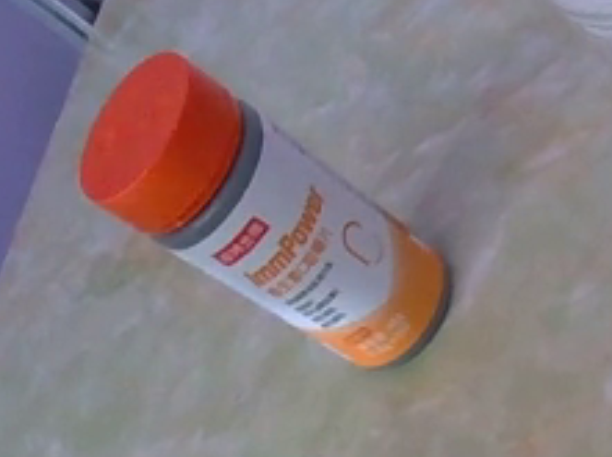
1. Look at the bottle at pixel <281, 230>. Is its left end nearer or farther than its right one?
nearer
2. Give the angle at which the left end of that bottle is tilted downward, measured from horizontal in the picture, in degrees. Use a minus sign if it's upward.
-36
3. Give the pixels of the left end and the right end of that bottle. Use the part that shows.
<107, 102> and <430, 339>
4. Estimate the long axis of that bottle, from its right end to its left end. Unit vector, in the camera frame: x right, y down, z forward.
[-0.73, -0.53, -0.44]
